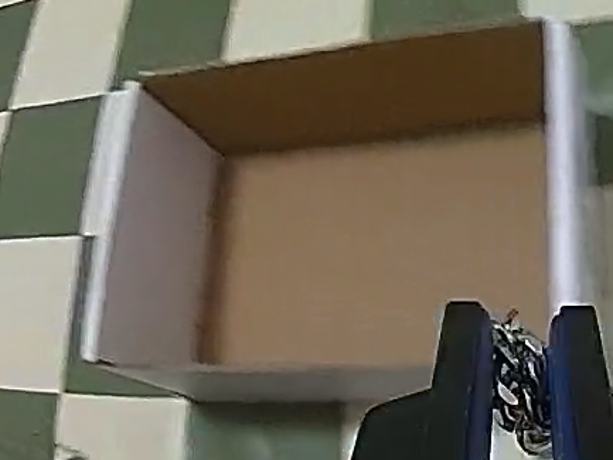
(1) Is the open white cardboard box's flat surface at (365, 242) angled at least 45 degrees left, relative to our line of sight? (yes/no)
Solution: no
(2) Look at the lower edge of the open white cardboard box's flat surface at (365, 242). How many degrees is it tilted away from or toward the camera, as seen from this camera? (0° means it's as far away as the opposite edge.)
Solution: 19 degrees toward
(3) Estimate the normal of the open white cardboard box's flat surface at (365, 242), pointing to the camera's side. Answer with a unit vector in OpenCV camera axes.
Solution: x=-0.42, y=-0.31, z=-0.85
